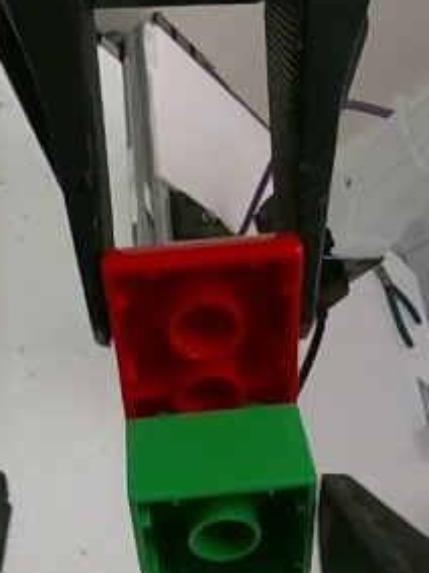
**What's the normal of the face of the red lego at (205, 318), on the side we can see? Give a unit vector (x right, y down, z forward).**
x=0.11, y=0.51, z=-0.85

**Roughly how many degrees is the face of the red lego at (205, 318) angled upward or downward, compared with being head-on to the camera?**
Down by 33 degrees.

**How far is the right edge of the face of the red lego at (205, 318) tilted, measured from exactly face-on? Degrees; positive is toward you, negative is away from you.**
-7

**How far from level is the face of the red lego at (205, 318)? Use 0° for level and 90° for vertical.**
74 degrees.

